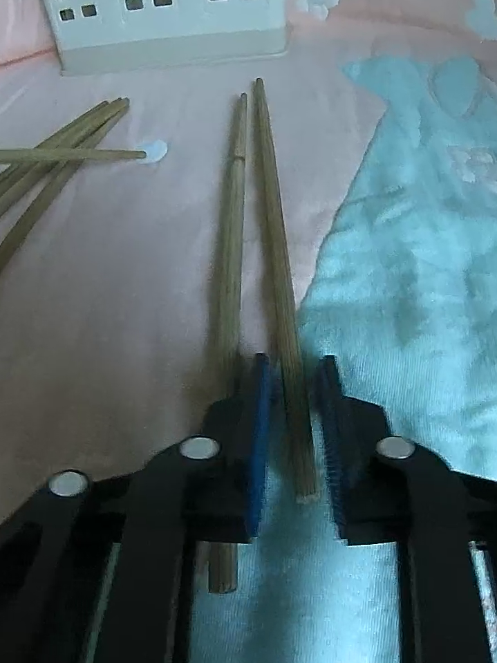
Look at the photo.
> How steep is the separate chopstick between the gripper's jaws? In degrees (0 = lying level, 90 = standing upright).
1°
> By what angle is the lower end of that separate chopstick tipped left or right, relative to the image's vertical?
Right by 7°
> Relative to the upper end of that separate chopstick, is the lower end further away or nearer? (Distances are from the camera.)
Nearer
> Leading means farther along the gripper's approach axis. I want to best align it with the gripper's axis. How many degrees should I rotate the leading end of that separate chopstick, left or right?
Turn it right by 7°
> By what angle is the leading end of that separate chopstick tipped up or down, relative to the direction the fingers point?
Up by 36°
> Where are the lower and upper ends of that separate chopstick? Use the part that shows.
x=307, y=501 and x=258, y=78
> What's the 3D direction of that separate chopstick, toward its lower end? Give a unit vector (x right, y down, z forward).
[0.05, 0.86, -0.51]
